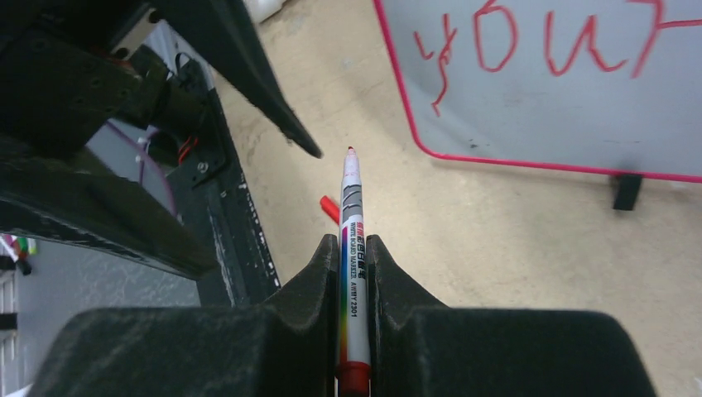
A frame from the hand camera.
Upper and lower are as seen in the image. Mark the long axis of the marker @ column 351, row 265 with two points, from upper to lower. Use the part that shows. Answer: column 350, row 146 and column 353, row 396
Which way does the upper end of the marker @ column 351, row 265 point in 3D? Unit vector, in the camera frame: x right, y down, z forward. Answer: x=0.00, y=-0.53, z=0.85
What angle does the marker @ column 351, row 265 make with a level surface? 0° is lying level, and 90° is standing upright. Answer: 38 degrees
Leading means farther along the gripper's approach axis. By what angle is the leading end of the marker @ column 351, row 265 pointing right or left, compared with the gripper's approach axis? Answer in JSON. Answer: {"direction": "left", "degrees": 1}
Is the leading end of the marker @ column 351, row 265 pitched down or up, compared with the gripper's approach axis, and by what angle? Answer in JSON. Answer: {"direction": "down", "degrees": 14}
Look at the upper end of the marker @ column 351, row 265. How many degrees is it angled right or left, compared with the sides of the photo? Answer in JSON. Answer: {"direction": "left", "degrees": 1}
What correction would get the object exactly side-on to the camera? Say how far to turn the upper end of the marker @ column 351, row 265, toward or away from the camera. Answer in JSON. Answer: {"turn": "toward", "degrees": 54}
